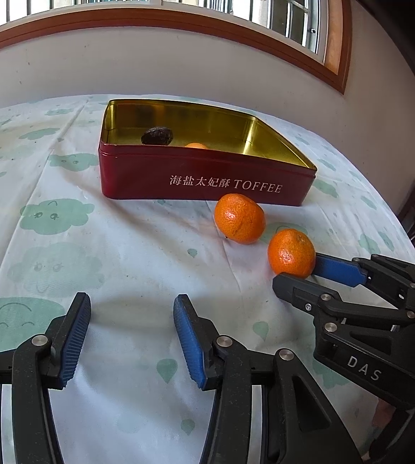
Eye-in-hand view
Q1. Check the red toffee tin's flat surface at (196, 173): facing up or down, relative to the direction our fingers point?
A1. Down.

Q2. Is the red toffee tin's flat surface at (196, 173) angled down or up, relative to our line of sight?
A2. Down.

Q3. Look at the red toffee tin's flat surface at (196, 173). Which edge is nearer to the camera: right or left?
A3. Left.

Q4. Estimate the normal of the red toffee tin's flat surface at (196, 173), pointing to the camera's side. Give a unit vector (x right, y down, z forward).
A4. x=0.26, y=0.71, z=-0.65

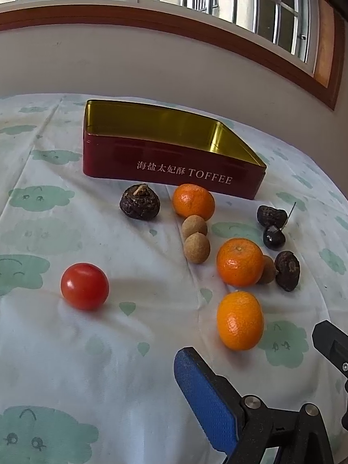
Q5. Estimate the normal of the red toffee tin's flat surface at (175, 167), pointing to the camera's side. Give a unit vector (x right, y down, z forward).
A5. x=0.21, y=0.65, z=-0.73

